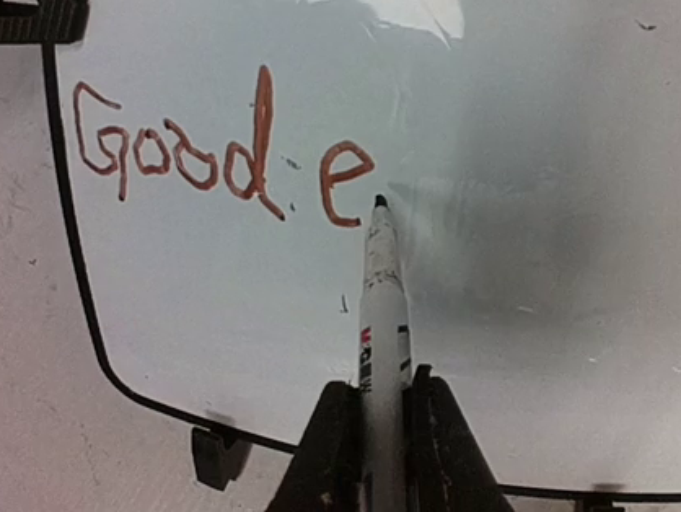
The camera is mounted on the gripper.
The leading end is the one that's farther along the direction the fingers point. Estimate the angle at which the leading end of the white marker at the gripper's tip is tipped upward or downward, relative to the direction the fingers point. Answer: Downward by 3°
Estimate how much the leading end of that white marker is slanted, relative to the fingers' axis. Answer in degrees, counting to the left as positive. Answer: 0
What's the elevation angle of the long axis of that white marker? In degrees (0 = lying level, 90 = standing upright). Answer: 28°
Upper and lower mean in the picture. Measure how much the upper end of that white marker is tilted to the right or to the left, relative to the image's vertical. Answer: To the left by 1°
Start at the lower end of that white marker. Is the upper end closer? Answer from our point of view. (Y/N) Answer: N
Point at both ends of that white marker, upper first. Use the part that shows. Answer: (381, 196) and (385, 511)
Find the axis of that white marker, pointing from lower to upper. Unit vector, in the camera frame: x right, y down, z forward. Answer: [0.06, -0.59, 0.80]
